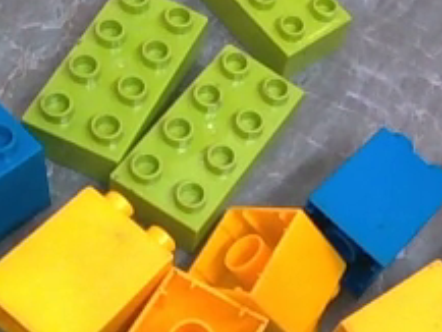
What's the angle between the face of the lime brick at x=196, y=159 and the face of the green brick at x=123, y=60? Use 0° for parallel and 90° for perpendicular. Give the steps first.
Normal (right, down, forward): x=0.10, y=-0.44, z=-0.89
Other normal: x=0.12, y=-0.44, z=-0.89
Result: 1 degree
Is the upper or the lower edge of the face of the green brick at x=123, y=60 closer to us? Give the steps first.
Normal (right, down, forward): x=0.12, y=-0.44, z=-0.89
Result: The lower edge
